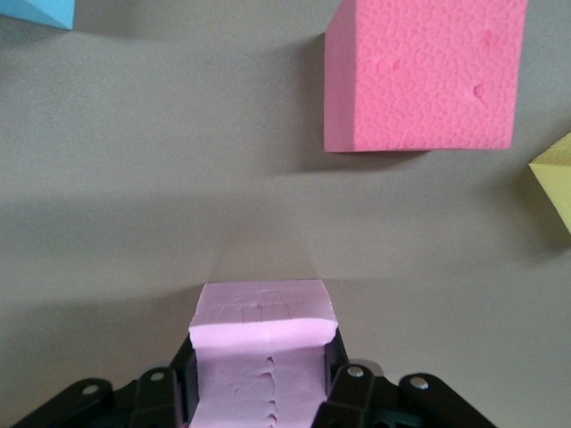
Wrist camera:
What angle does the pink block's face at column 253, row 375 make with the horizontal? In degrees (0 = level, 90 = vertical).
9 deg
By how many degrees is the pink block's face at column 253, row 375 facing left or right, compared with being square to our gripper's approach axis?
3 deg right
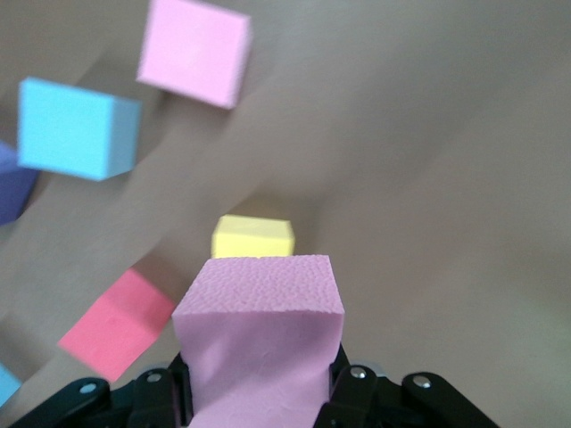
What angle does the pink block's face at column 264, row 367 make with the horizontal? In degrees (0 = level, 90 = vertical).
4 deg
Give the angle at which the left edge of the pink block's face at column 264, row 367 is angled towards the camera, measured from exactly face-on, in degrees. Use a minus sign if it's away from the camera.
-4
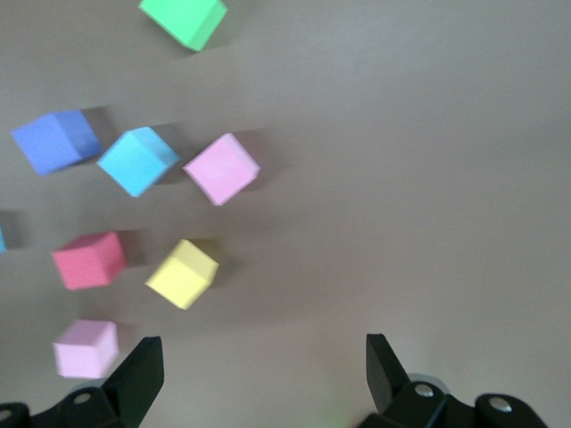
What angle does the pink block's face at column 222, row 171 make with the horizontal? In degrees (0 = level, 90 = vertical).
1 deg
